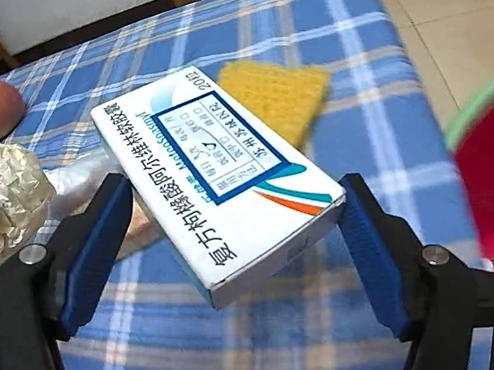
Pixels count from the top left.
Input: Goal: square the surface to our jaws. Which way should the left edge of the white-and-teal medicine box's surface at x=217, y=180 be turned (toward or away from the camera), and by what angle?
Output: turn it toward the camera by 1°
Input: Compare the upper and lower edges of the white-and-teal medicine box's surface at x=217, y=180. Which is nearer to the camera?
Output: lower
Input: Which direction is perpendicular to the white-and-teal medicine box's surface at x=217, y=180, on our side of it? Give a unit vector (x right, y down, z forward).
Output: (0.01, -0.60, -0.80)
